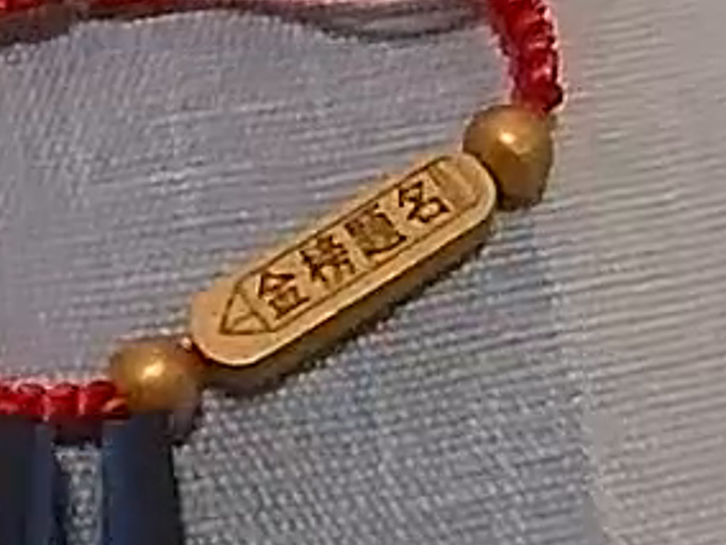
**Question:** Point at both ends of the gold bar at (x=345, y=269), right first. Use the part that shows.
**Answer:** (x=488, y=175) and (x=200, y=361)

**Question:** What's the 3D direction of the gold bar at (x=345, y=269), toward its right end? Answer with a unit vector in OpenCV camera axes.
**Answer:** [0.78, -0.51, 0.35]

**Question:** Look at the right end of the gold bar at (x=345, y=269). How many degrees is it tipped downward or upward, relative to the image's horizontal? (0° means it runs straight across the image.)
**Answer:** Up by 33°

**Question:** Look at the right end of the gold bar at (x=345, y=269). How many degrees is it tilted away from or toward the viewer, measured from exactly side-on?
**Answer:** Away by 20°

